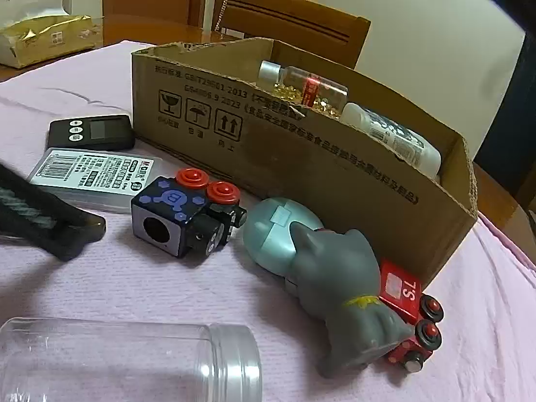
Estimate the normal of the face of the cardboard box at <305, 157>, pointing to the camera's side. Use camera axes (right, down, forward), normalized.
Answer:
x=-0.45, y=0.41, z=-0.79
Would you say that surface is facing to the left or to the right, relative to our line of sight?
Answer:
to the left
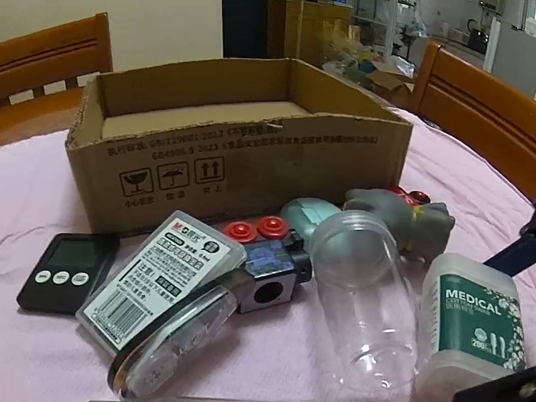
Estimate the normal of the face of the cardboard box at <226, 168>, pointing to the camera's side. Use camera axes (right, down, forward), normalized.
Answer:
x=0.33, y=0.53, z=-0.78
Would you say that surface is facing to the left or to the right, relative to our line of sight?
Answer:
to the right
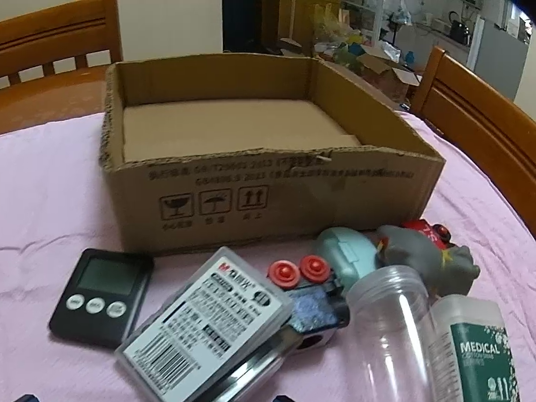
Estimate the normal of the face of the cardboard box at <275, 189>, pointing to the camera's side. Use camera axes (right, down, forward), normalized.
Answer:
x=0.32, y=0.62, z=-0.72
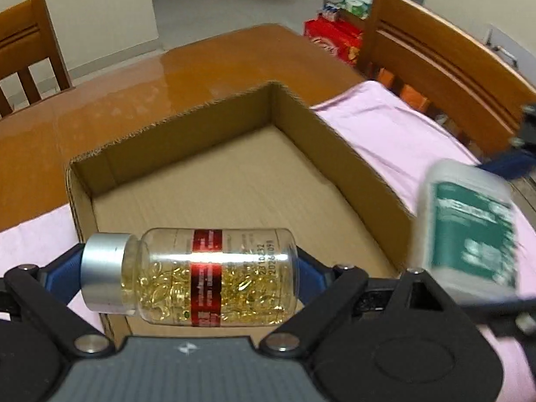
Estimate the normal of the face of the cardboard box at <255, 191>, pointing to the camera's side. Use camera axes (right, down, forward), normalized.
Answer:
x=0.07, y=-0.59, z=-0.81
